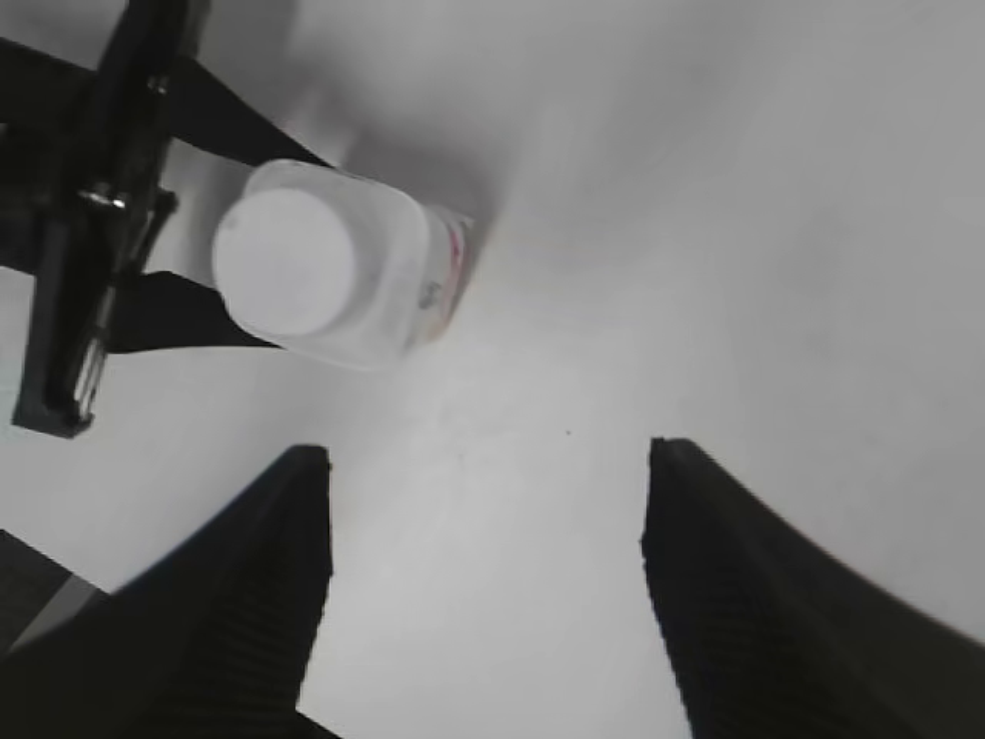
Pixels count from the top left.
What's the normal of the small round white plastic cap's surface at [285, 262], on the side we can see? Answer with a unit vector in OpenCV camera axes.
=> x=-0.14, y=0.11, z=-0.98
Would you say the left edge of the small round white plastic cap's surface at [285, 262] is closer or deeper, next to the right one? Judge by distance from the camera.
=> deeper
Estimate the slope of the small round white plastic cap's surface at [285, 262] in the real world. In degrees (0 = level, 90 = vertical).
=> 4 degrees
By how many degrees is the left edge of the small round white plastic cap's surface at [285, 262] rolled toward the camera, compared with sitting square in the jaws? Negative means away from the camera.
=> -9
